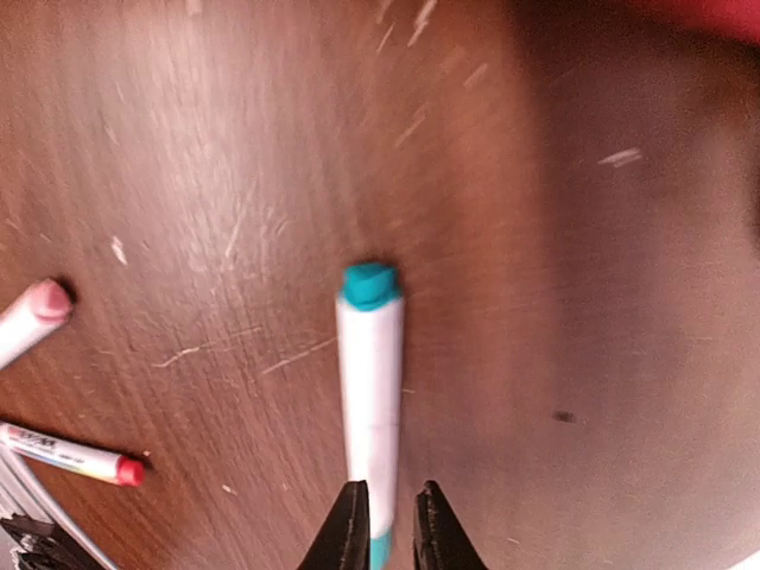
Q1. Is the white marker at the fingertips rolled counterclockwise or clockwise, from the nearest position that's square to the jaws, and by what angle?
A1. 0 degrees

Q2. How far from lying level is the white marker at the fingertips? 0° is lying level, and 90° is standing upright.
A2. 1 degree

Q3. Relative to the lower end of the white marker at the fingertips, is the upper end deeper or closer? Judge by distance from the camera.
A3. closer

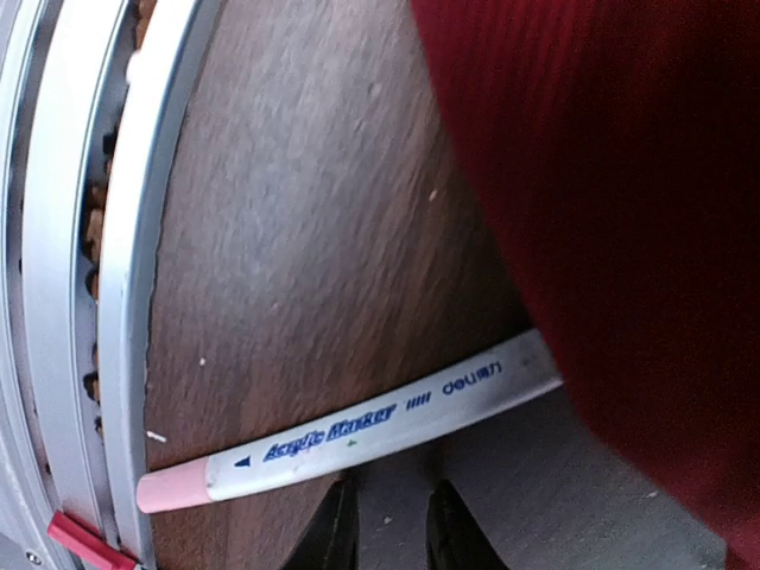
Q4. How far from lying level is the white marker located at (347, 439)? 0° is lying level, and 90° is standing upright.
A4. 1 degree

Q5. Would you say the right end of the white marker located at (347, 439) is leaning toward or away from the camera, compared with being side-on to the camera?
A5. toward the camera

